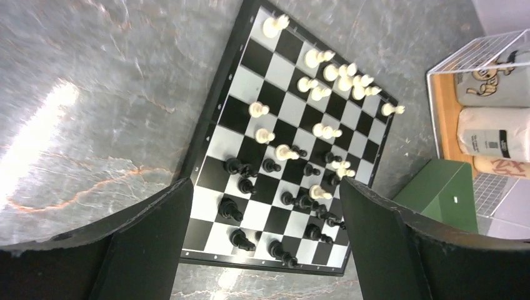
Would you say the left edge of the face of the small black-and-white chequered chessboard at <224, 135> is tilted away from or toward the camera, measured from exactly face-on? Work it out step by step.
Normal (right, down, forward): (0.51, 0.12, -0.85)
Result: Toward the camera.
